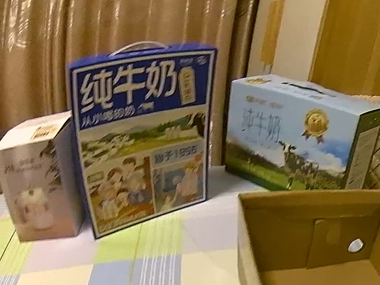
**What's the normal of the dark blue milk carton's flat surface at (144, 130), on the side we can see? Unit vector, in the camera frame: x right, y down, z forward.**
x=0.39, y=0.33, z=-0.86

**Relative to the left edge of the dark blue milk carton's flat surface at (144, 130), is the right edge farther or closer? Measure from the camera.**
farther

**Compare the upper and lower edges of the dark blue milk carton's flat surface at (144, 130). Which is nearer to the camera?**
the upper edge

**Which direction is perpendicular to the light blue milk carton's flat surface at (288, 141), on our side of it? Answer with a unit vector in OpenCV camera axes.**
x=-0.76, y=0.23, z=-0.61

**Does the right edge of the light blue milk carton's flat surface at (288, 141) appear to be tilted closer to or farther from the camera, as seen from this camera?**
closer to the camera

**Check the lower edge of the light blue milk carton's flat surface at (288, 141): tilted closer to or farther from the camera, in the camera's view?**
farther from the camera

